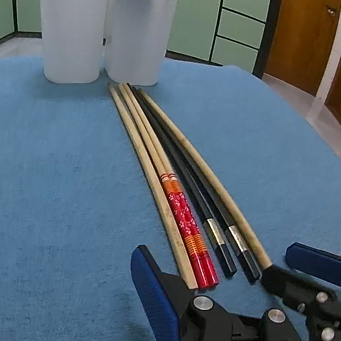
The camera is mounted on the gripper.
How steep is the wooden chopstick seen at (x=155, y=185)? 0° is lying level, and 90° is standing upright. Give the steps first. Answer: Ends: upper (x=109, y=84); lower (x=190, y=290)
Axis, lower to upper (right, down, forward): x=-0.34, y=-0.69, z=0.64
Up: x=0.28, y=-0.73, z=-0.62
Result: 1 degree
